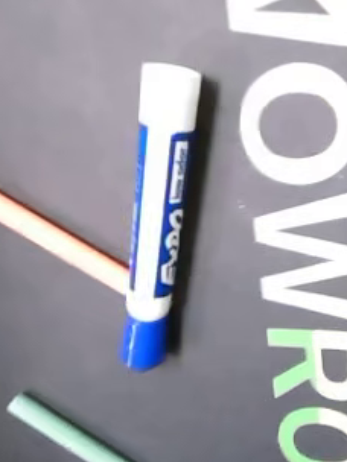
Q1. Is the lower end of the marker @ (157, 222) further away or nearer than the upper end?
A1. Further away.

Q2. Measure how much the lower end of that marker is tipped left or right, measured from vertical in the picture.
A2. 6 degrees left.

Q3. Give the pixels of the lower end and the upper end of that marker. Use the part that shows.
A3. (141, 370) and (174, 65)

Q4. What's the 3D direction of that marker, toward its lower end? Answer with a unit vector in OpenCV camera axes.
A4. [-0.12, 0.90, 0.41]

